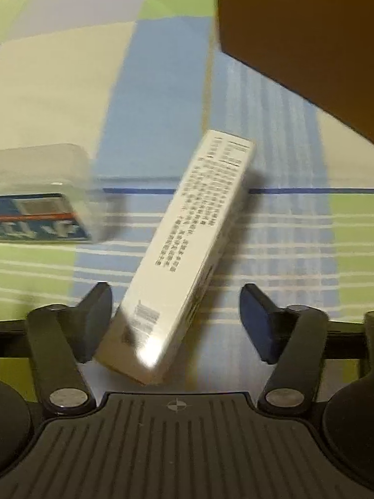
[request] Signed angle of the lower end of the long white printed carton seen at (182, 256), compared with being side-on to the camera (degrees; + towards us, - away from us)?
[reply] 32
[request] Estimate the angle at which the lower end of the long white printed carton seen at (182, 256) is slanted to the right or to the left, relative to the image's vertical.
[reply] 25° to the left
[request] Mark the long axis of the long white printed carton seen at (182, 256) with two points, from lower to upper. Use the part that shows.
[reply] (125, 376) and (236, 134)
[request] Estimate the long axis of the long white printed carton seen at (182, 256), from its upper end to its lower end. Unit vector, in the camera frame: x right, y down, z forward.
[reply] (-0.36, 0.79, -0.49)
